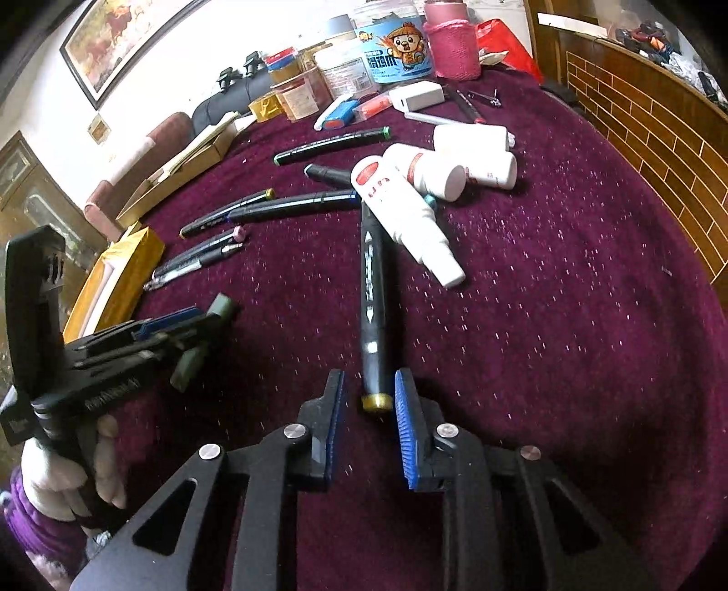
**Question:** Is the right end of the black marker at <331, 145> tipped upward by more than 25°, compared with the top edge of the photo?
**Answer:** No.

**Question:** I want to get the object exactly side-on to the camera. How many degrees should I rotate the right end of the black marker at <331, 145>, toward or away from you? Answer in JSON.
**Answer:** {"turn": "away", "degrees": 24}

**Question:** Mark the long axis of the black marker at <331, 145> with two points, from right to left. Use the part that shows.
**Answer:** <390, 133> and <273, 161>

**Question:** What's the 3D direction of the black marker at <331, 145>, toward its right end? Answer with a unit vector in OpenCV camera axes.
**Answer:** (0.94, -0.01, -0.35)

